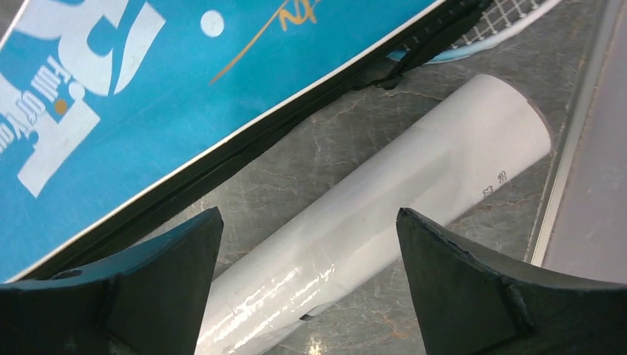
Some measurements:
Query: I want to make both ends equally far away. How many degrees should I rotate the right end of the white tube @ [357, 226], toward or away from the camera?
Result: turn it away from the camera by 5 deg
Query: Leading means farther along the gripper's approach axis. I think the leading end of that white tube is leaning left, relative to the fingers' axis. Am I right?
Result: no
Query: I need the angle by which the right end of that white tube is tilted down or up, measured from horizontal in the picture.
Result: up by 38 deg
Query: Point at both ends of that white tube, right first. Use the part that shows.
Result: [523, 96] and [194, 351]
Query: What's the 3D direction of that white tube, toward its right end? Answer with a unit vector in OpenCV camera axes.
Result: [0.78, -0.63, -0.08]
